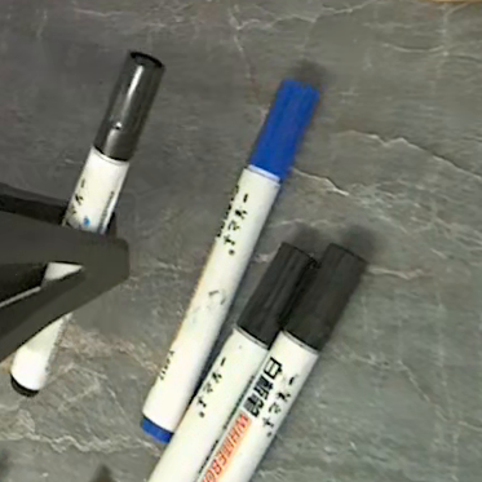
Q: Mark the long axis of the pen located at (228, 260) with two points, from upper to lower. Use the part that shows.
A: (303, 83) and (152, 439)
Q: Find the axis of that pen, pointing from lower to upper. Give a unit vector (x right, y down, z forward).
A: [0.41, -0.91, -0.03]
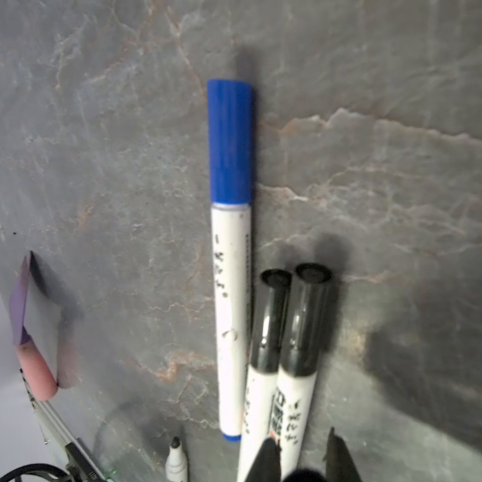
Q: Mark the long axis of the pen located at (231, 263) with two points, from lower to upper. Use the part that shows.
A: (233, 441) and (229, 80)
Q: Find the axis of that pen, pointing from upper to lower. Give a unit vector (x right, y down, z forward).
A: [-0.01, 0.95, 0.32]
